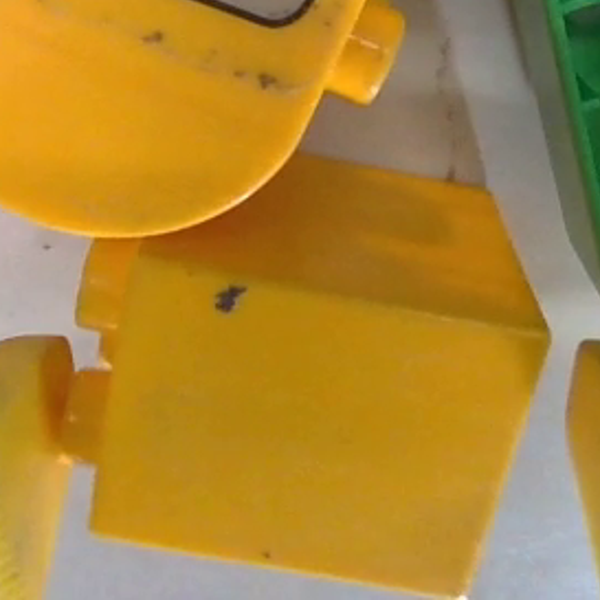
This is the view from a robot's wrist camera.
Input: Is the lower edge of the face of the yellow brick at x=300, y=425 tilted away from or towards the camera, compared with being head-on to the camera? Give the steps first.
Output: Normal (right, down, forward): x=-0.01, y=0.50, z=-0.87
Result: Away.
